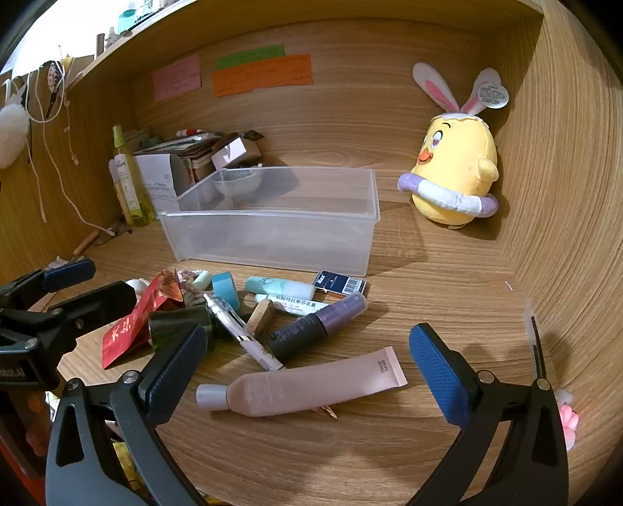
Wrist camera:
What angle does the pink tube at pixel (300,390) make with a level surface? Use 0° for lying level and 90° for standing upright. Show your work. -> Ends: right (402,363); left (196,400)
Axis, left to right (right, down, forward): (0.97, -0.22, 0.03)
Up: (-0.05, -0.80, -0.59)
Result: 7 deg.
